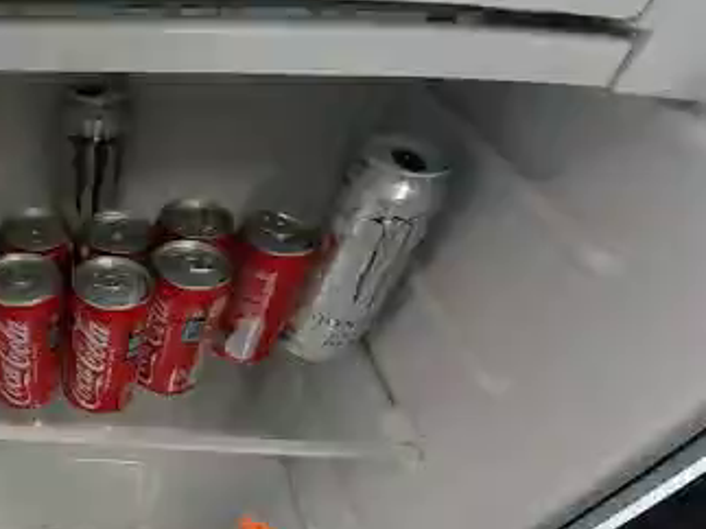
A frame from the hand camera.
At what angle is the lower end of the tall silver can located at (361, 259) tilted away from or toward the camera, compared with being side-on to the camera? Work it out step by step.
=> Ends: lower (312, 362); upper (417, 138)
Axis, upper to lower (right, down, forward): x=-0.30, y=0.84, z=0.45
Result: Away by 27 deg.
